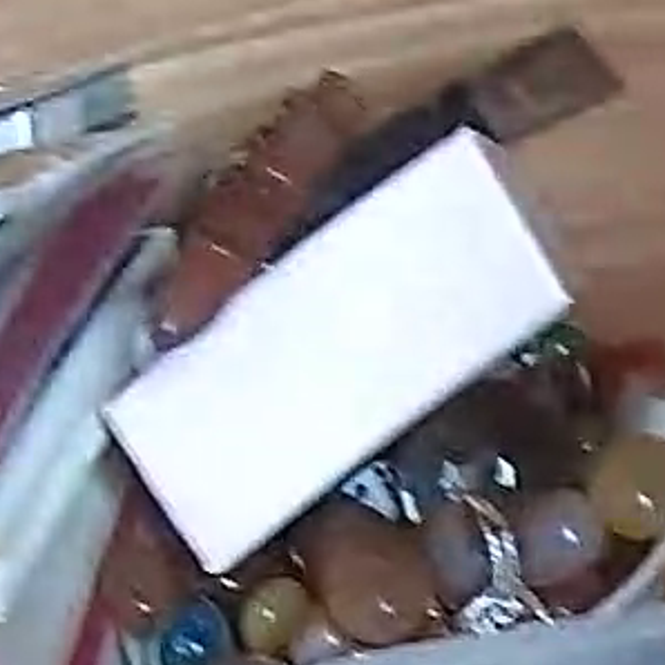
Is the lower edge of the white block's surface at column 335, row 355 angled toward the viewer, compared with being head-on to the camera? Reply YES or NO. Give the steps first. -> Normal (right, down, forward): x=-0.11, y=0.19, z=-0.97
Result: NO
